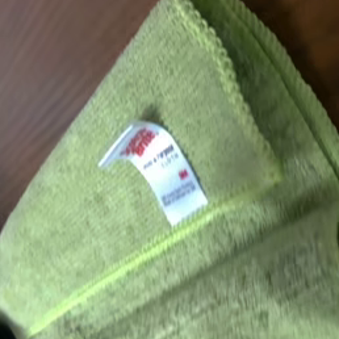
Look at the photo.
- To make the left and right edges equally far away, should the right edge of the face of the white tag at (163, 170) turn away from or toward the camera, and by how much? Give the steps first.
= Normal (right, down, forward): [-0.69, 0.20, -0.69]
Result: Turn it away from the camera by 46 degrees
